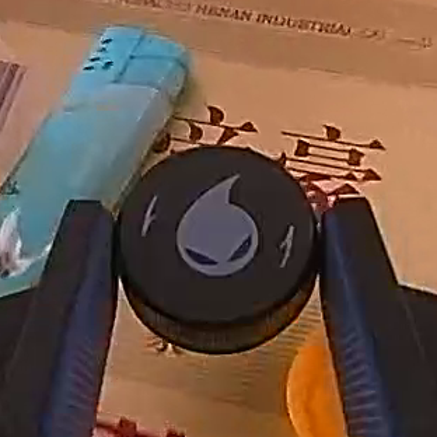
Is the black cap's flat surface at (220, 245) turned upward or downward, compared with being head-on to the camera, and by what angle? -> 23° upward
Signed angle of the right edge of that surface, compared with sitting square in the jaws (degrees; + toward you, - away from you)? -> 3
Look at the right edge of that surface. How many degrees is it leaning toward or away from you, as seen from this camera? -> 4° toward me
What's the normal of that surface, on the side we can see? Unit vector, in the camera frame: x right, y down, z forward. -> x=-0.06, y=-0.42, z=-0.91
